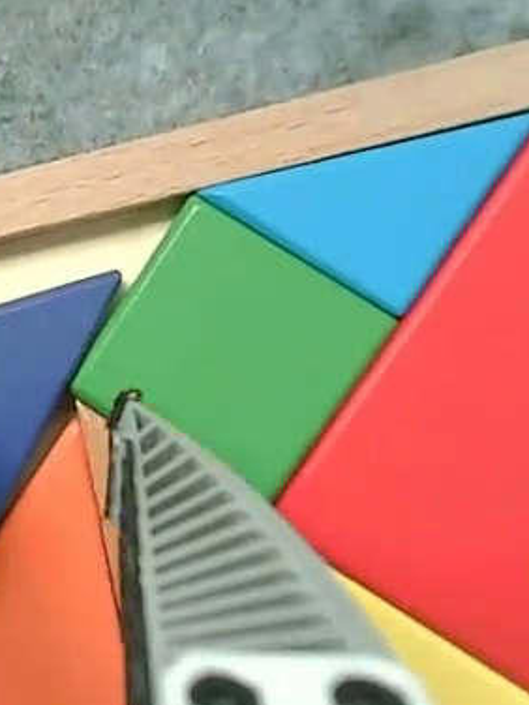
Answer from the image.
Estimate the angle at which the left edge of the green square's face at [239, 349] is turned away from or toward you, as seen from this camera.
toward me by 7 degrees
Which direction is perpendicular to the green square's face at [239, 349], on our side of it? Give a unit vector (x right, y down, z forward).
x=0.15, y=0.06, z=-0.99
